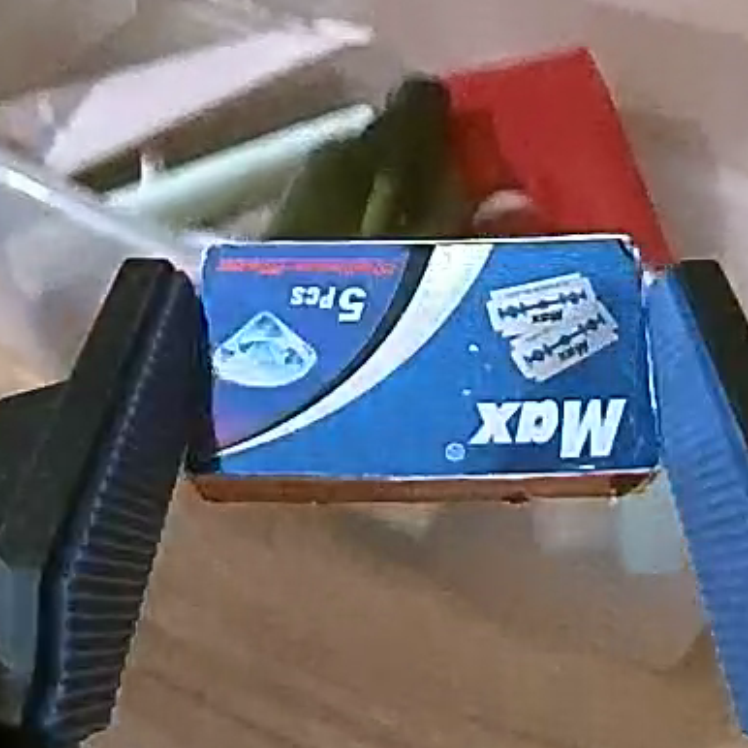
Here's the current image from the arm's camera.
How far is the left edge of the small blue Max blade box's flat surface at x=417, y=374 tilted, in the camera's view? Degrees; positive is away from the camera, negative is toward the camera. 1
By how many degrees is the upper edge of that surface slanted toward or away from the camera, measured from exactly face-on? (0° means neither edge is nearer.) 18° away
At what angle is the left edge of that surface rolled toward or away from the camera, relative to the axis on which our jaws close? 1° away
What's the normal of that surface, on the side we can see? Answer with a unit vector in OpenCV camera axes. (-0.05, -0.32, -0.95)
